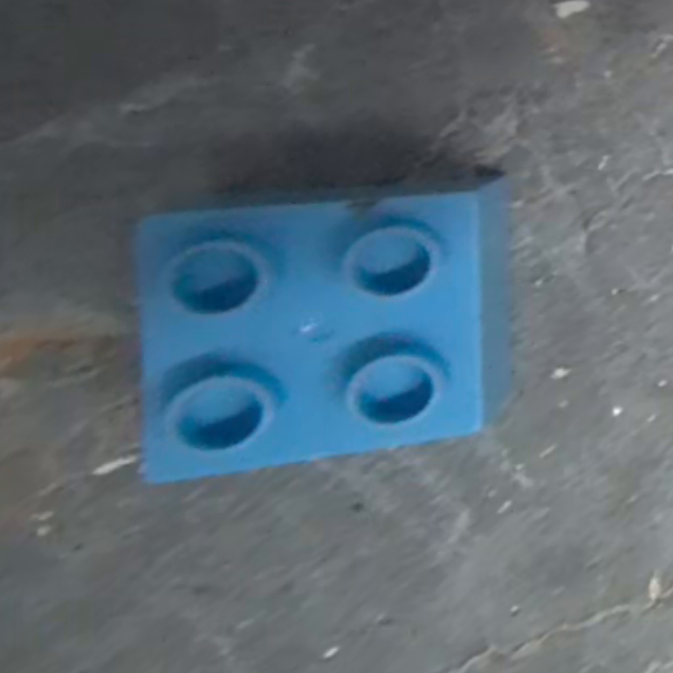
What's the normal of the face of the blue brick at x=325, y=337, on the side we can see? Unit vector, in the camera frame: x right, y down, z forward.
[-0.22, 0.19, -0.96]
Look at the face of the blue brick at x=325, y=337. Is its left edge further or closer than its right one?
further
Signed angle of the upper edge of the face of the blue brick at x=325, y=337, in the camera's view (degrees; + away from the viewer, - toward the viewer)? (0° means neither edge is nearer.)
-11
